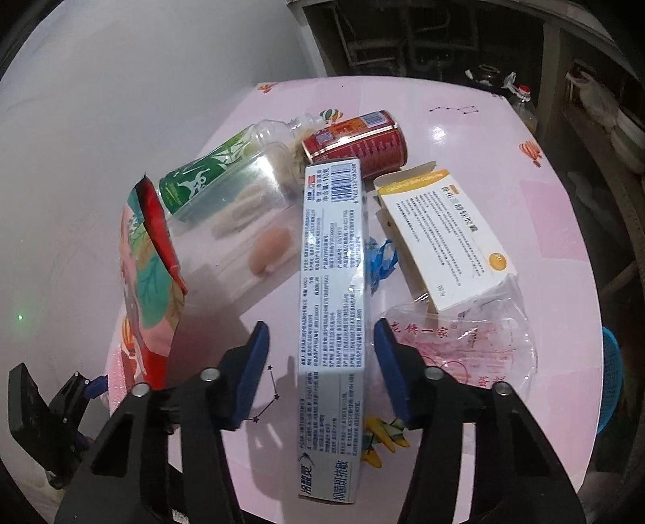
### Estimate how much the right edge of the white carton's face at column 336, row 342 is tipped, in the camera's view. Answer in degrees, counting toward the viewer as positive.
16

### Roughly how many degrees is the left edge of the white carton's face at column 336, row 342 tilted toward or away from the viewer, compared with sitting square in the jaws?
20 degrees away.

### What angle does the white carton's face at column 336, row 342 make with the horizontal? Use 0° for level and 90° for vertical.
12 degrees.

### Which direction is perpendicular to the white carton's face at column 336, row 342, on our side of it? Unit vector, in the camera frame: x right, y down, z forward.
[-0.32, -0.27, -0.91]

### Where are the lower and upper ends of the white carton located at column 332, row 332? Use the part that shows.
column 328, row 502 and column 331, row 159

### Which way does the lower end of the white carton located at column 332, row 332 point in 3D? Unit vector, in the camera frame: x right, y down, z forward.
[-0.01, 0.96, -0.28]

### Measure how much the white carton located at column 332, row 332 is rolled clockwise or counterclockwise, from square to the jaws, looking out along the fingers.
1 degree CW.

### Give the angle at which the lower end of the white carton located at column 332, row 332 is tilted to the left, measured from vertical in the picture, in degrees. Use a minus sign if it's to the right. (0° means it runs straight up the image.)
1

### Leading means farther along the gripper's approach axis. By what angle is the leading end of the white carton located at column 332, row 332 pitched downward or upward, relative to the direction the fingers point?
60 degrees up.

